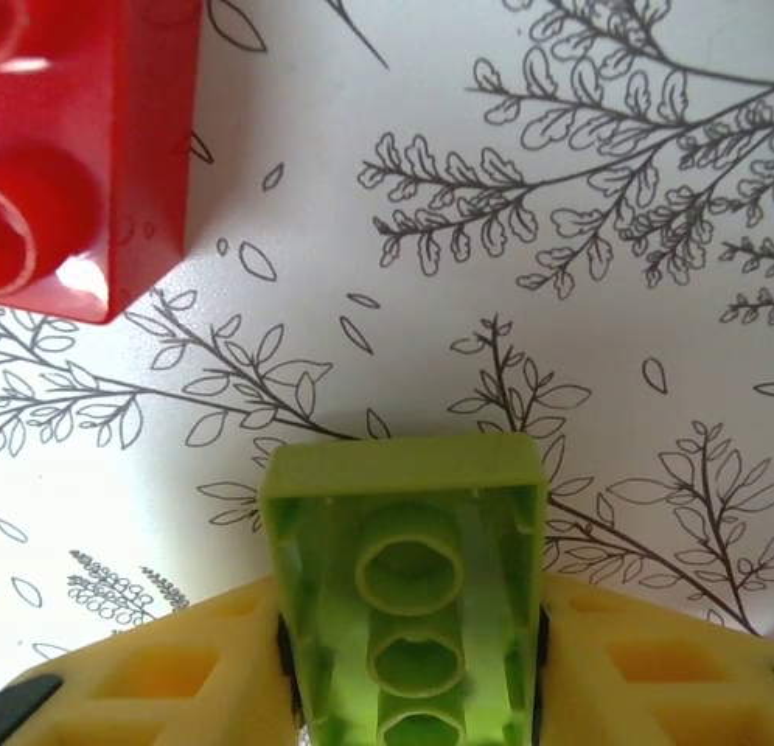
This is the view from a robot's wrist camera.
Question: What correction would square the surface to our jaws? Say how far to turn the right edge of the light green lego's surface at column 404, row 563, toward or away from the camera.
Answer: Turn it away from the camera by 1°.

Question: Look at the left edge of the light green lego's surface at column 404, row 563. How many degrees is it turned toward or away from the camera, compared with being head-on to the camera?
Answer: Away from the camera by 1°.

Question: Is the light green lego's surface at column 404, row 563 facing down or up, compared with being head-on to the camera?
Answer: Down.

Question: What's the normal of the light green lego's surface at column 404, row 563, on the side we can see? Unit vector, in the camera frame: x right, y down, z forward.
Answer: [-0.04, 0.40, -0.91]

